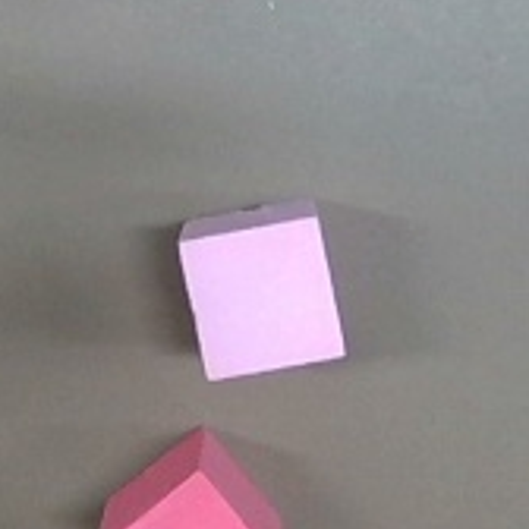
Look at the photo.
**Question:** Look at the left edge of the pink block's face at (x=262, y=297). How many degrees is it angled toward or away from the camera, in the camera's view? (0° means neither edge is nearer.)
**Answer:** 0°.

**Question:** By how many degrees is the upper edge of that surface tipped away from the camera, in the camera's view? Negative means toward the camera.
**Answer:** -14

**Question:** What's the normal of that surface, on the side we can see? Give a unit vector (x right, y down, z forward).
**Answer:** [0.00, 0.21, -0.98]

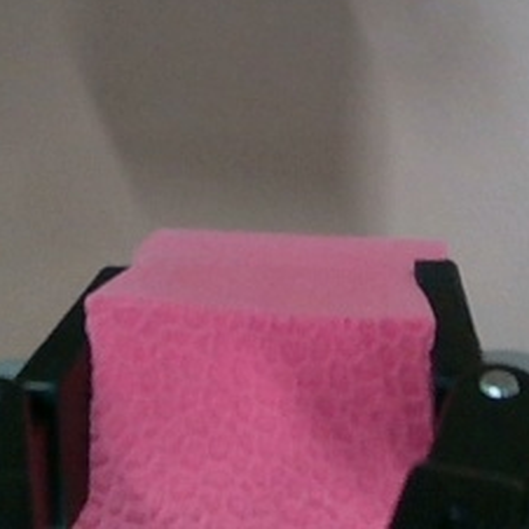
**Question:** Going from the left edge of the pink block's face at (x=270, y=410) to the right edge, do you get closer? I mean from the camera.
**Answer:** Yes.

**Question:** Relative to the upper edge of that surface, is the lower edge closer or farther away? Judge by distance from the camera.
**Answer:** Farther away.

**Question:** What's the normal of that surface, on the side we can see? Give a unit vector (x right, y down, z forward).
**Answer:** [-0.19, 0.30, -0.94]

